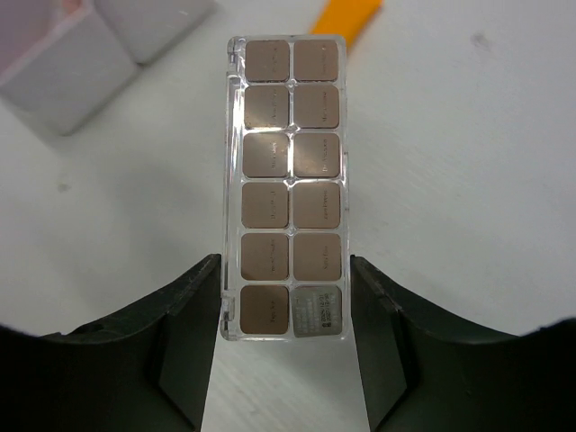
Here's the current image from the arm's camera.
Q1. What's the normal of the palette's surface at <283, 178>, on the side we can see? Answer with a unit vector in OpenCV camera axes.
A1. x=0.09, y=-0.07, z=-0.99

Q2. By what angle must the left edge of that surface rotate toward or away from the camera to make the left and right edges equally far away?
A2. Turn it away from the camera by 5°.

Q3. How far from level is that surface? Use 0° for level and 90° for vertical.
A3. 19°.

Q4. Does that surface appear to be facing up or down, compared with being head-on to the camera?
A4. Up.

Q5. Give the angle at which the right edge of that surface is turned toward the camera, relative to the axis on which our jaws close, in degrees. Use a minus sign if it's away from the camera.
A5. -6

